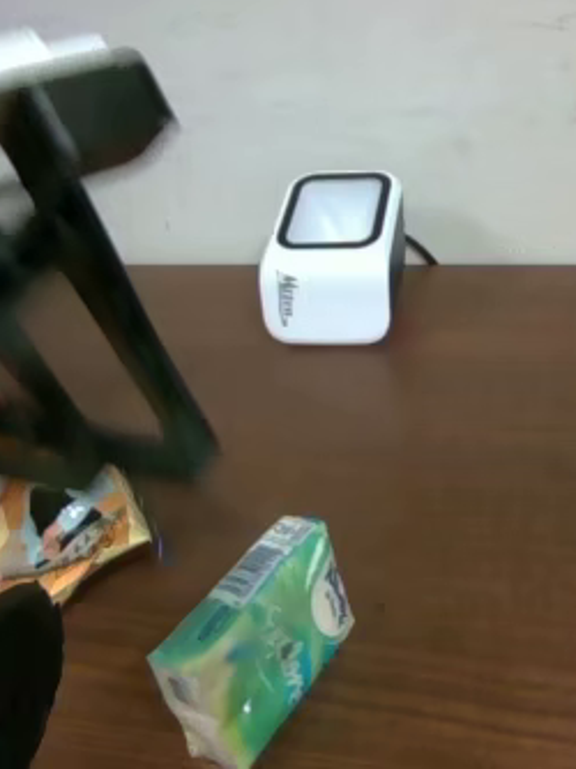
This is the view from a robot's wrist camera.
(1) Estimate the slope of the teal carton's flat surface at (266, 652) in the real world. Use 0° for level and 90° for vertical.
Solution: 84 deg
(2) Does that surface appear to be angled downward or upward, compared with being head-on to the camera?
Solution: Downward
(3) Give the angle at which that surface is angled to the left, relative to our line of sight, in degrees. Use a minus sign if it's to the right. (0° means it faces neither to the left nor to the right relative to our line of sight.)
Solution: -52
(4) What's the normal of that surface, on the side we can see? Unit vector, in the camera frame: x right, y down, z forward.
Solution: x=0.76, y=0.12, z=-0.64
